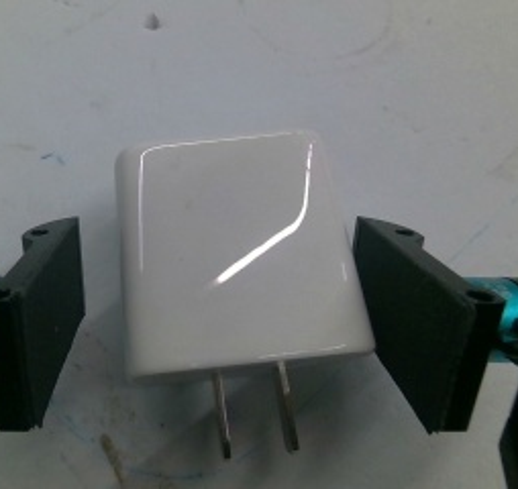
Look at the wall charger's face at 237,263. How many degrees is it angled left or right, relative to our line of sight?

6 deg right

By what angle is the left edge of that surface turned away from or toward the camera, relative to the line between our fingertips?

1 deg away

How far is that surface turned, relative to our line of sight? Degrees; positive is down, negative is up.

-18

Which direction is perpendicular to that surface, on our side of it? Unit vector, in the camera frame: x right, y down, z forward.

x=0.14, y=-0.36, z=-0.92

